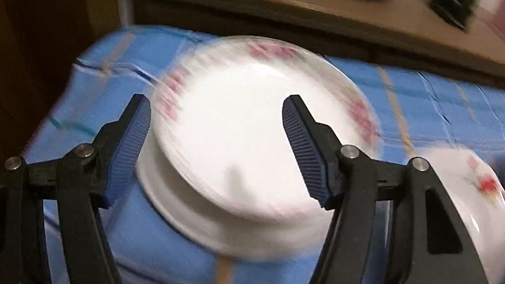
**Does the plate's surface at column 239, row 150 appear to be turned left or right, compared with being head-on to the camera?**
Right

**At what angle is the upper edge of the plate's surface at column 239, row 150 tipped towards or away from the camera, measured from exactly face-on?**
29° away

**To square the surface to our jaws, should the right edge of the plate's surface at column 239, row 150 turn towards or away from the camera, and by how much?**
Turn it 6° towards the camera

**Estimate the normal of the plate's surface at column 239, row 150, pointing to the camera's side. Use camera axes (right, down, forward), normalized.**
[0.22, -0.50, -0.84]

